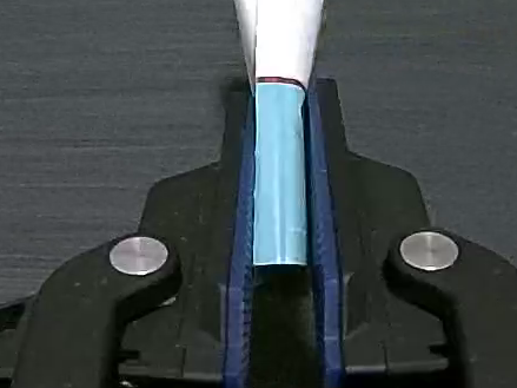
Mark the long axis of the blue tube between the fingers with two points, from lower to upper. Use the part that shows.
(x=283, y=264) and (x=279, y=81)
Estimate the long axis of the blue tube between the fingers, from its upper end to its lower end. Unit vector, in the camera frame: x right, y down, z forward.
(0.00, 0.91, -0.42)
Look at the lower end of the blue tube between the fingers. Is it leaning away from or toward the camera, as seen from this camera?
toward the camera
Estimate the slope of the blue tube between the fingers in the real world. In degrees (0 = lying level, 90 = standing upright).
2 degrees
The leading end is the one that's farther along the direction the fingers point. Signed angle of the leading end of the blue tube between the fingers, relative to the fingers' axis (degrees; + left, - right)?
1
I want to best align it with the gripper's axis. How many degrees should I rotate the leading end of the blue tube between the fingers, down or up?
turn it 30 degrees down
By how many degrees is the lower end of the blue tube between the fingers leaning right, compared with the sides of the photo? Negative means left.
1
